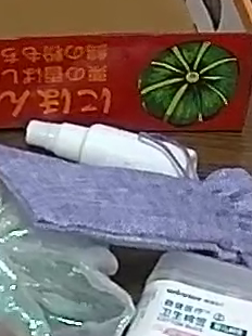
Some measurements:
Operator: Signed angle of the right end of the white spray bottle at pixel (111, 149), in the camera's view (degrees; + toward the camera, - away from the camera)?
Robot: 25
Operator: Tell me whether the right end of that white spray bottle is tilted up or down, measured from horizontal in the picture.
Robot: down
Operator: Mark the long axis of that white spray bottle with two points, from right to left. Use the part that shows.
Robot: (198, 166) and (24, 133)
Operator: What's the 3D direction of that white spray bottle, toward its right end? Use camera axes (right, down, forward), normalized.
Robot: [0.90, 0.18, -0.40]
